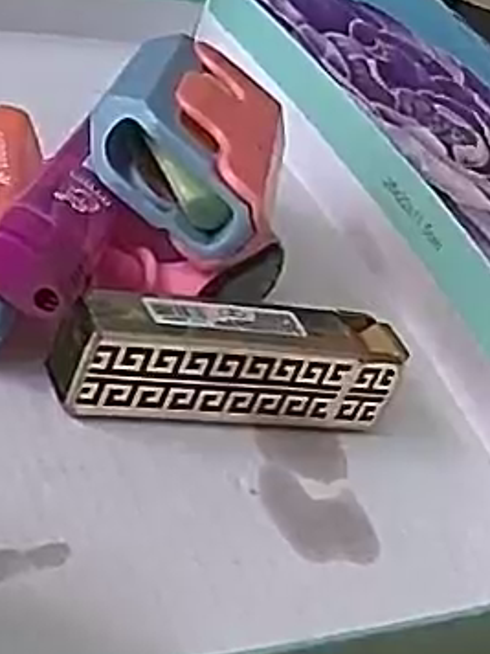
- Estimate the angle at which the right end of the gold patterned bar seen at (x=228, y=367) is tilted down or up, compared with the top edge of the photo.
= 5° down
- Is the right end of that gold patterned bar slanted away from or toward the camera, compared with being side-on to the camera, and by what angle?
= 35° away
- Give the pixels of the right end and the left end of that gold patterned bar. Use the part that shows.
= (x=405, y=383) and (x=48, y=354)
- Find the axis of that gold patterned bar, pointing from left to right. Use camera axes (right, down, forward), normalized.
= (0.82, 0.06, 0.56)
